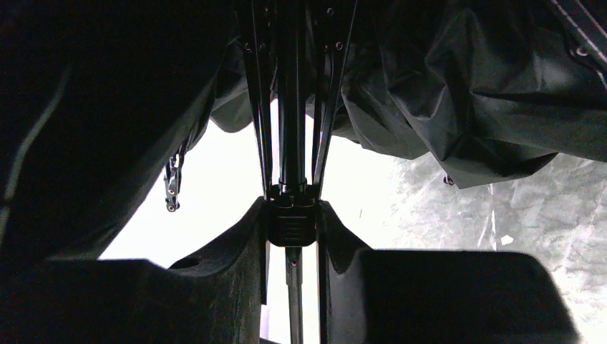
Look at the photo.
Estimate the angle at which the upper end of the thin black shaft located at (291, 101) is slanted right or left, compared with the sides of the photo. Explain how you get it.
Ends: upper (289, 0); lower (293, 192)
Result: left by 1 degree

